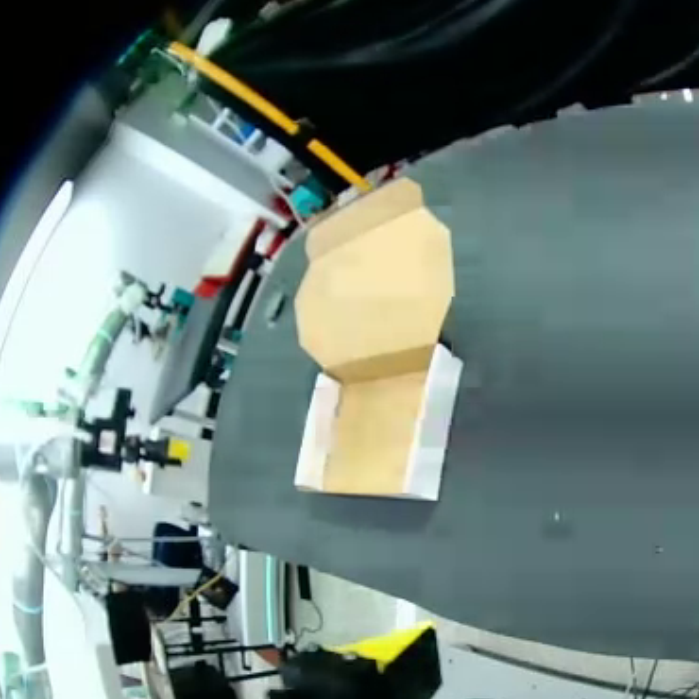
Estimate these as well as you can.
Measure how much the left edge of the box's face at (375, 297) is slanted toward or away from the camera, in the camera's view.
46° away.
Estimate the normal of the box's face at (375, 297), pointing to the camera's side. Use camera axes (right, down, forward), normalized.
(-0.76, 0.14, -0.64)
